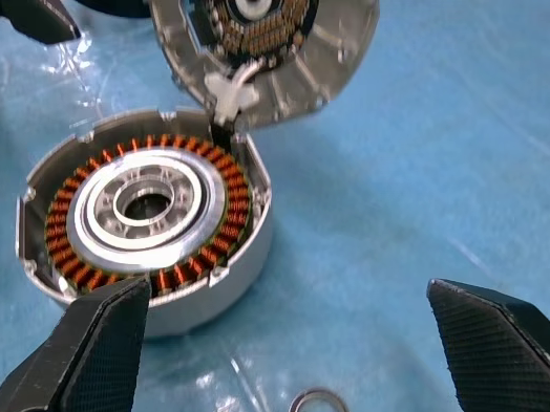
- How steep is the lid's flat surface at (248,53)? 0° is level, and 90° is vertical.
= 57°.
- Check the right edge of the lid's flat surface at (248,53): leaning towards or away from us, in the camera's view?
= Towards.
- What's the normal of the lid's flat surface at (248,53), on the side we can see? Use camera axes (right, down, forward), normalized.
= x=-0.36, y=0.22, z=-0.91
